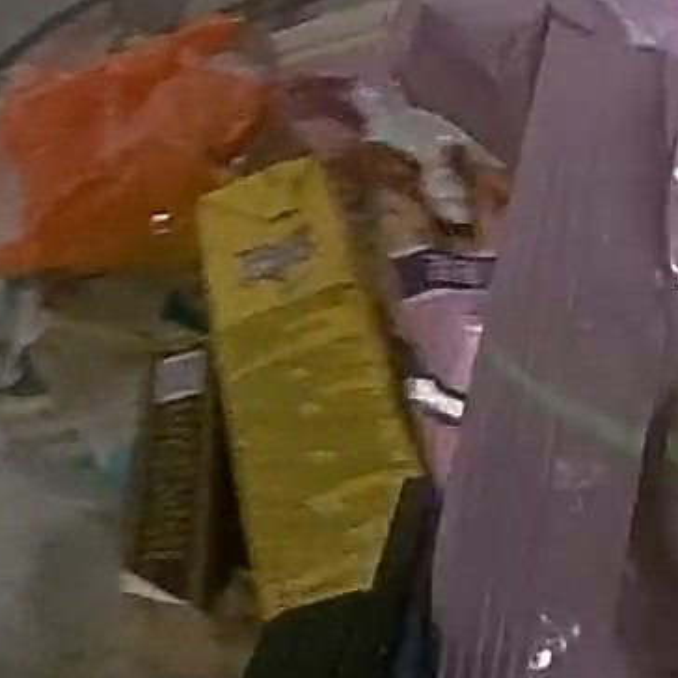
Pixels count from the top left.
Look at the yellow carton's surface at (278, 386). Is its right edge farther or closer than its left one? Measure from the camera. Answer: closer
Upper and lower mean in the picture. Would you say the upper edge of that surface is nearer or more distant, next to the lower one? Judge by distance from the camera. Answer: more distant
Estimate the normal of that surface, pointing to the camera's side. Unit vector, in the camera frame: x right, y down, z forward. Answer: [-0.38, -0.62, -0.69]
